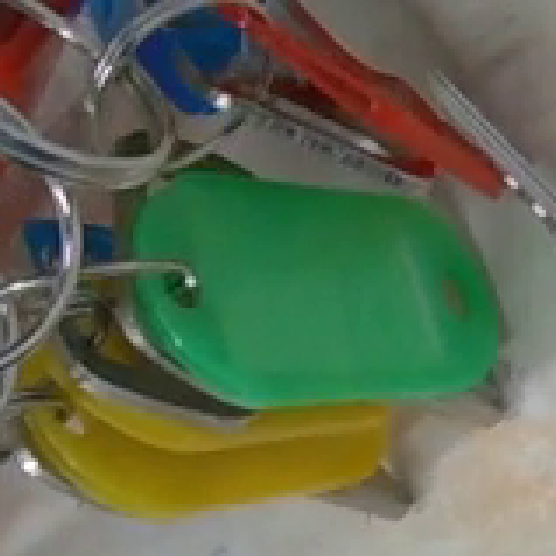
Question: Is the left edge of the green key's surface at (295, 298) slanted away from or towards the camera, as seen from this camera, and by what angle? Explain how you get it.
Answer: Normal (right, down, forward): x=0.54, y=-0.39, z=-0.74
Result: towards the camera by 37°

